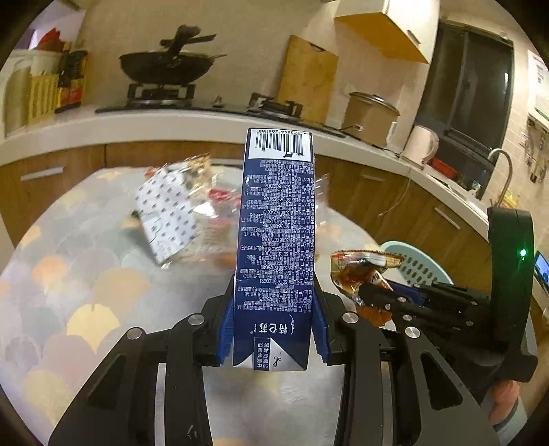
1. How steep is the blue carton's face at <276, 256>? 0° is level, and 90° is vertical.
45°
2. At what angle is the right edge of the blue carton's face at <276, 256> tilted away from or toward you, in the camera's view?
Away from me by 2°
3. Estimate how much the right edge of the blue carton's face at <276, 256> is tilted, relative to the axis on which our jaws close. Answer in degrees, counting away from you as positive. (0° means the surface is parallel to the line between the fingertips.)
1
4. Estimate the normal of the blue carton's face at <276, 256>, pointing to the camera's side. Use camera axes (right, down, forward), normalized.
[0.03, -0.19, -0.98]
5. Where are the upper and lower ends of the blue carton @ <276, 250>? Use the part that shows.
<281, 129> and <271, 370>
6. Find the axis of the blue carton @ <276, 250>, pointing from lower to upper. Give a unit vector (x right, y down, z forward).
[0.04, -0.98, 0.19]
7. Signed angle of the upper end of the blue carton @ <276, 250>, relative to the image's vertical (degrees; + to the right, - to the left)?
2
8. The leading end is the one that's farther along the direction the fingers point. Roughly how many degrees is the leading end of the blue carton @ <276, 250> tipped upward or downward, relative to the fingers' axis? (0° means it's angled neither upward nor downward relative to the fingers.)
Upward by 65°
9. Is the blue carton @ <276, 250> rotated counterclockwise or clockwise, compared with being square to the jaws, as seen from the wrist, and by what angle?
Clockwise by 2°
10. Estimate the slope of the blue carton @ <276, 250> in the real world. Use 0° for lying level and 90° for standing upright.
42°
